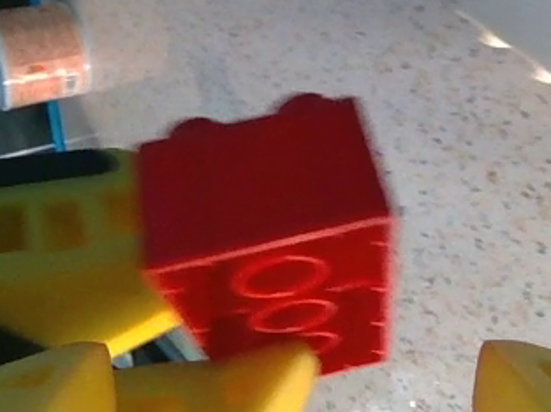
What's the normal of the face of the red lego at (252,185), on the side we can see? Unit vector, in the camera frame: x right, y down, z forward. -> x=-0.14, y=-0.45, z=-0.88
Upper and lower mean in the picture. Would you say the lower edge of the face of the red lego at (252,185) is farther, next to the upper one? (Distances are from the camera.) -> no
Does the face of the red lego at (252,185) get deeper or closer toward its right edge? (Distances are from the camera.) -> closer
